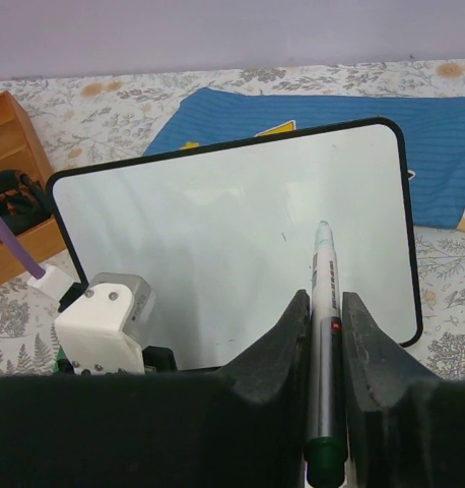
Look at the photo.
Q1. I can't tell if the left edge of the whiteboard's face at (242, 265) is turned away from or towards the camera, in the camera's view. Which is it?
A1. Away from the camera

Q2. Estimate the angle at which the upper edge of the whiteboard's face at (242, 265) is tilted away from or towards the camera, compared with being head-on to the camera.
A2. Towards the camera by 27°

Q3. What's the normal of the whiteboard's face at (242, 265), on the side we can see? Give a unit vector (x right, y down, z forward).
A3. x=-0.21, y=0.40, z=-0.89

